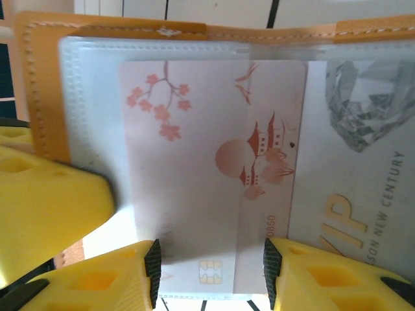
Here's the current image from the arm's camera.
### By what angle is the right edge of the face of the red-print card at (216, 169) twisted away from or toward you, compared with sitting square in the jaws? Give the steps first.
Normal (right, down, forward): [-0.05, 0.37, -0.93]
Line between the fingertips: [1.00, -0.02, -0.01]
Result: toward me by 3 degrees

